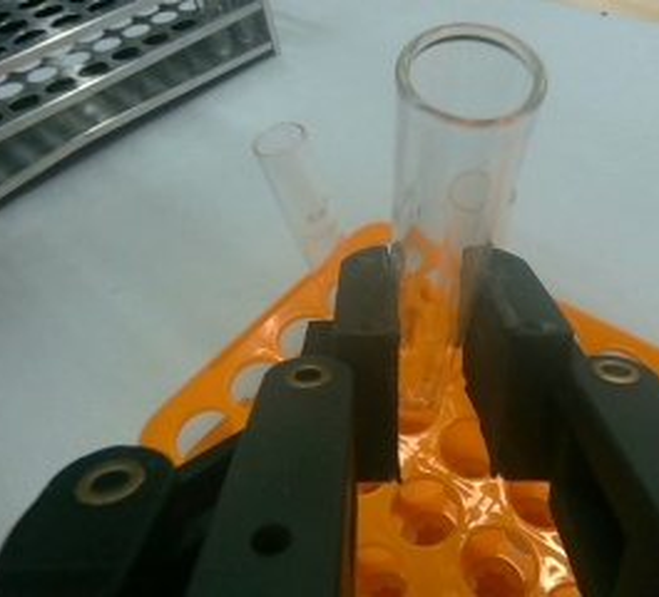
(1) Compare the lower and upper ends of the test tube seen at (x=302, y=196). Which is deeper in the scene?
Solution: The lower end.
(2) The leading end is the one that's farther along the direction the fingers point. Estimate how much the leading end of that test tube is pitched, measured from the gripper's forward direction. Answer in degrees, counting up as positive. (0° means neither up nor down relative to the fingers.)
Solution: -60
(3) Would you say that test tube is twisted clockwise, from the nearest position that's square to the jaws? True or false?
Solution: False.
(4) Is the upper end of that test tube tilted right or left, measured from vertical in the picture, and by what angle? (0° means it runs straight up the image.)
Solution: Left by 22 deg.
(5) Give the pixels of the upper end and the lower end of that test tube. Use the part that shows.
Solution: (x=273, y=125) and (x=329, y=264)
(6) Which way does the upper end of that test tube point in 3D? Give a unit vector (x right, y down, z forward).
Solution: (-0.28, -0.65, -0.70)
